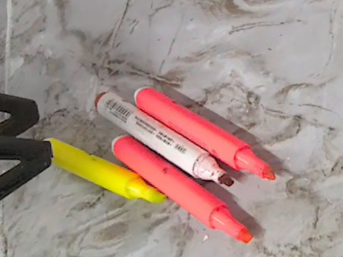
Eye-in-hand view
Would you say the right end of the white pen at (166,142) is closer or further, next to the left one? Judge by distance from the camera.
Closer.
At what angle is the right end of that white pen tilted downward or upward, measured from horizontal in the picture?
32° down.
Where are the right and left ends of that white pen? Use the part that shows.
(232,184) and (96,98)
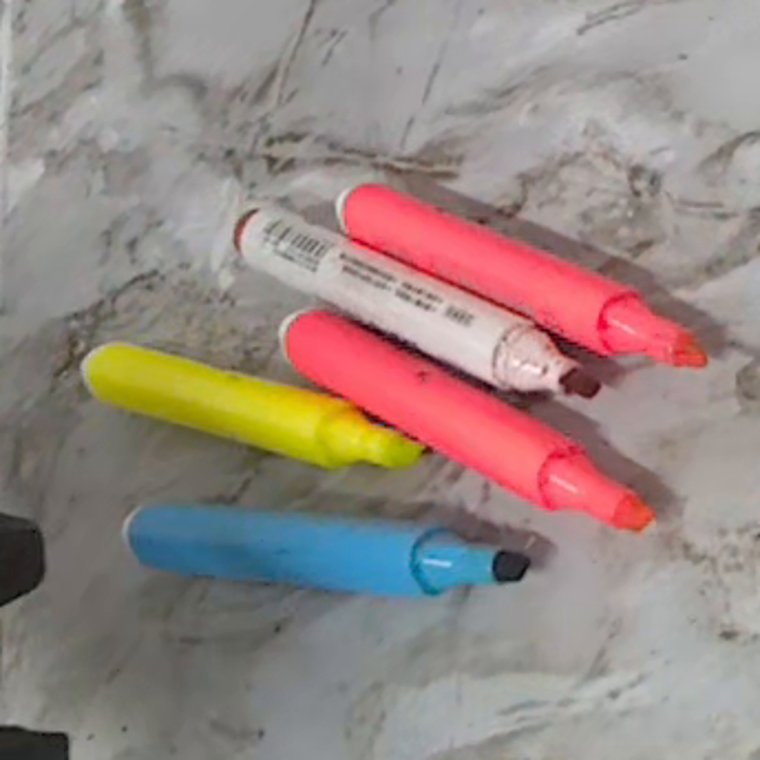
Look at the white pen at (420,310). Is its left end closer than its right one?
No.
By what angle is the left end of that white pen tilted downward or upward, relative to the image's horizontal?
25° up.
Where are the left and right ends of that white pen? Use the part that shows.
(235,226) and (595,390)
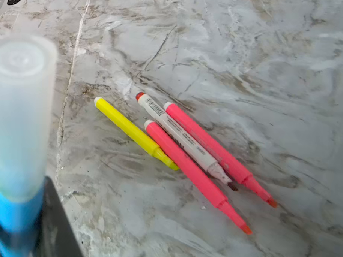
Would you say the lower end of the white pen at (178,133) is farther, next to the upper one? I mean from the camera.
No.
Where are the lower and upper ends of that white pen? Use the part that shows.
(228,184) and (138,93)
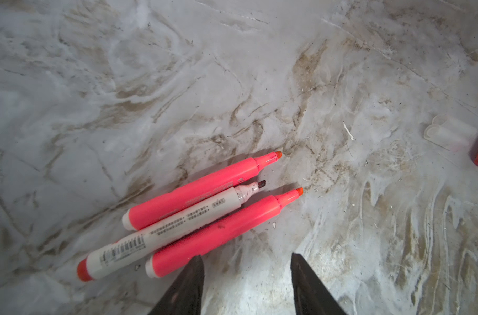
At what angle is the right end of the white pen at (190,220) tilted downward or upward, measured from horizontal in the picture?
26° up.
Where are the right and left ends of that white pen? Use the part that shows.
(265,182) and (78,275)
